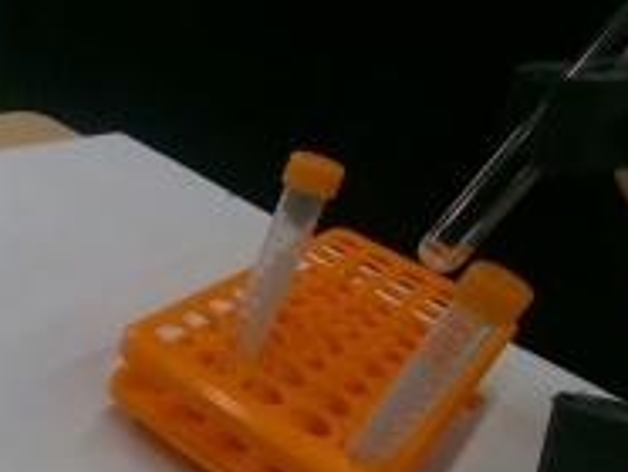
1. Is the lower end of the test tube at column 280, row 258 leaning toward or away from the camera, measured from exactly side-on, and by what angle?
18° away
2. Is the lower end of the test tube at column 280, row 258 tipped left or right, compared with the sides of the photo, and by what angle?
22° left
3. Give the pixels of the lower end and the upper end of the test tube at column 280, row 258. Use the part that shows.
column 241, row 353 and column 321, row 156
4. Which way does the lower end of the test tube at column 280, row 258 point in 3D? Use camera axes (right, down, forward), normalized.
x=-0.35, y=0.90, z=0.26
